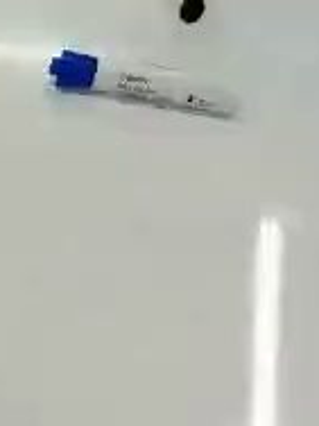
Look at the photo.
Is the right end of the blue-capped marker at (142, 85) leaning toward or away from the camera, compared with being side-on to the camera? away
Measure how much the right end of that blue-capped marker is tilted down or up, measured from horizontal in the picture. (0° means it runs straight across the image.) 11 deg down
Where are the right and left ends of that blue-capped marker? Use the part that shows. (240, 105) and (48, 68)
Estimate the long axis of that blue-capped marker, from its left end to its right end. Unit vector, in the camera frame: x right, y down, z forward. [0.93, 0.25, 0.27]
